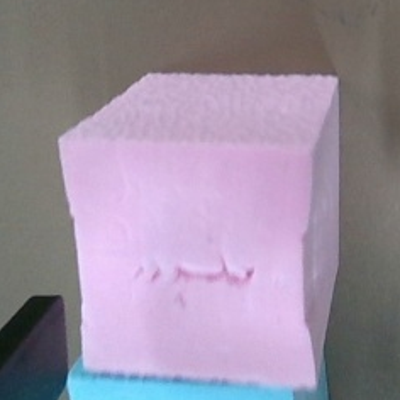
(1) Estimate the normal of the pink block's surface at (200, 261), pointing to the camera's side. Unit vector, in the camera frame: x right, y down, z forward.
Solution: [-0.17, 0.41, -0.90]
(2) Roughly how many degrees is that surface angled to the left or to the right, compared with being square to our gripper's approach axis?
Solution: To the left by 2°
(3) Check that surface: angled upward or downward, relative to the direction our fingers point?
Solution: Downward
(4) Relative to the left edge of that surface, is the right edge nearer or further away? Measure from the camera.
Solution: Nearer
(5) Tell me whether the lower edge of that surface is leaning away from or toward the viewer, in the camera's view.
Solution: Away from the viewer
